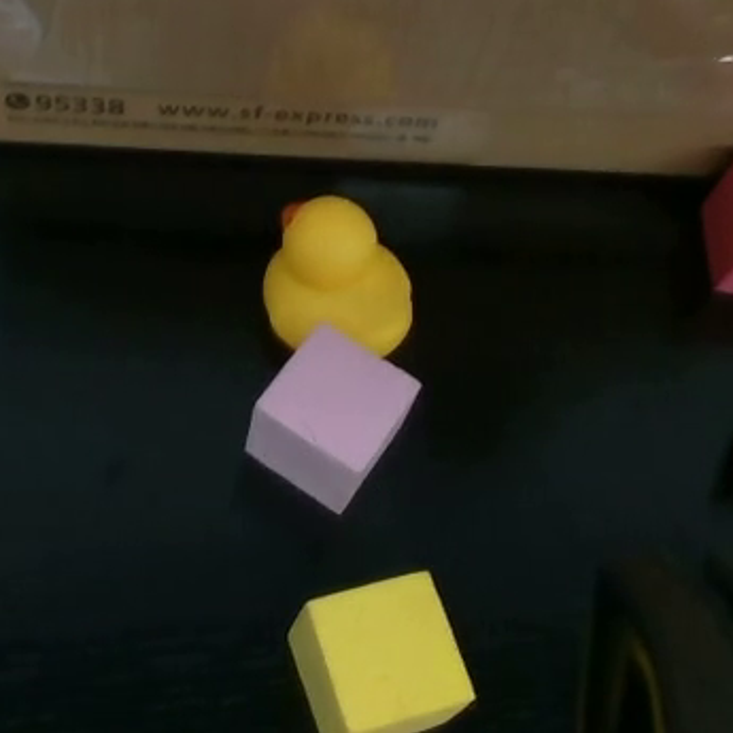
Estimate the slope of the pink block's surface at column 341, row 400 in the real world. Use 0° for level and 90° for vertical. 1 degree.
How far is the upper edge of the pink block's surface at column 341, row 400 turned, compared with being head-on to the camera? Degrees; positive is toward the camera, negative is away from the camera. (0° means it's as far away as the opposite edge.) -26
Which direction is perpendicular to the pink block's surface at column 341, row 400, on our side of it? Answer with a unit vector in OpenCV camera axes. (0.17, -0.45, -0.87)
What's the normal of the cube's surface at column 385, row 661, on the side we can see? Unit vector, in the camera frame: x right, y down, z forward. (0.22, -0.44, -0.87)
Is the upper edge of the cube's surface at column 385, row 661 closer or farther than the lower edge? Farther.
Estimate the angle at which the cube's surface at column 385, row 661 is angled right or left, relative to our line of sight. 14 degrees right.
